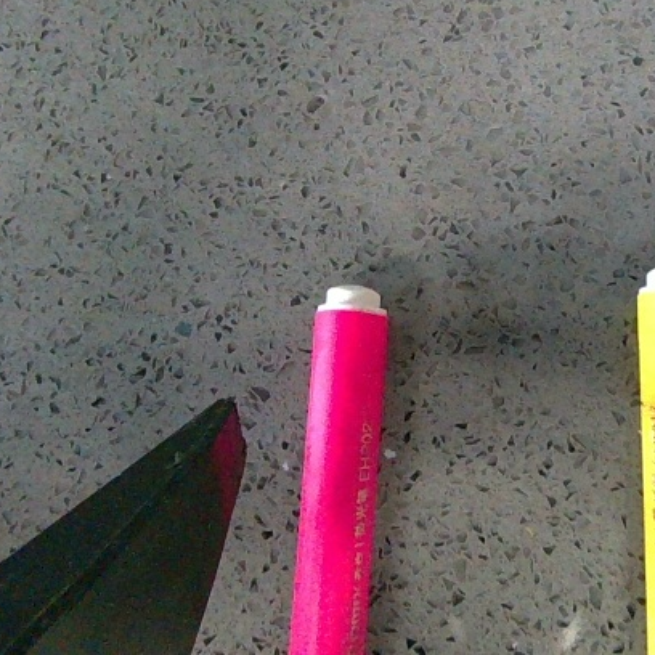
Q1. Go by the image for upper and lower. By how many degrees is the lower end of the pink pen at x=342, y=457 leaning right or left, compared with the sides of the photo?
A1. left by 3 degrees

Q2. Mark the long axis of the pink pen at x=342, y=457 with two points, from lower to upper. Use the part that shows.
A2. x=333, y=654 and x=351, y=286

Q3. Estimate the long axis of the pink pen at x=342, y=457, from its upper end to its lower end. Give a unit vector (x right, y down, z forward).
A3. [-0.05, 1.00, -0.08]

